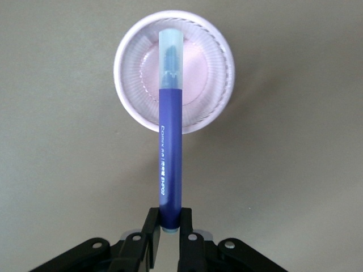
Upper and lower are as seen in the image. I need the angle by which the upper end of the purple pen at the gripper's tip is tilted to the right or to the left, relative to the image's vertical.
Right by 1°

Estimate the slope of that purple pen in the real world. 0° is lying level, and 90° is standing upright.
12°

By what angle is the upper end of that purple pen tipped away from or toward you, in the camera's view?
Toward by 7°

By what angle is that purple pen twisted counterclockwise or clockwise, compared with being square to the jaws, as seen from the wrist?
CW by 2°

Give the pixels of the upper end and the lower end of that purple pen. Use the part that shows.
[172, 28] and [169, 232]

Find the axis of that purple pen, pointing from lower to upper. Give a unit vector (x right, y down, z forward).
[0.02, -0.99, -0.11]

